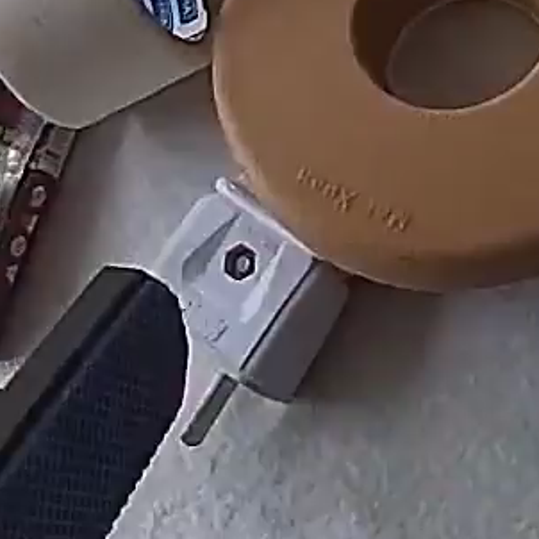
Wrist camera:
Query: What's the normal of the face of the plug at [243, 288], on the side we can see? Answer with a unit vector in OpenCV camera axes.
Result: x=-0.37, y=-0.24, z=-0.90
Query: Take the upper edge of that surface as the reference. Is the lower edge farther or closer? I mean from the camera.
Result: closer
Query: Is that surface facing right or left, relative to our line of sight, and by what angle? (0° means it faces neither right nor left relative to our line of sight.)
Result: 24 degrees left
